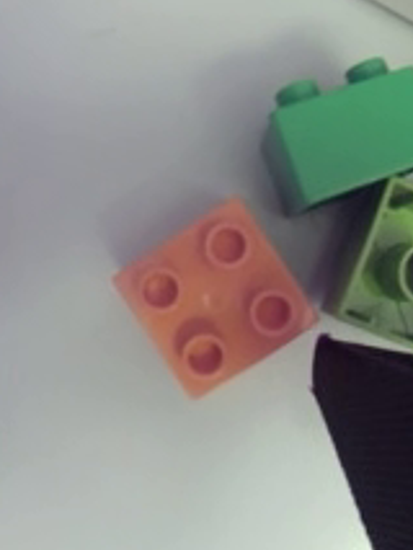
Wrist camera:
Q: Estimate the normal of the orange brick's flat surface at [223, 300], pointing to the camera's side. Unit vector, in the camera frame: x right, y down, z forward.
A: x=-0.03, y=0.01, z=-1.00
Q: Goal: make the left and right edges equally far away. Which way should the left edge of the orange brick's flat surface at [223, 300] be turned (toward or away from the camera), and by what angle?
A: 0°
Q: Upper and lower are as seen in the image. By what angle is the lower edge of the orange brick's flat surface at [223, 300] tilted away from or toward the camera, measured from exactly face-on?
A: 3° away from the camera
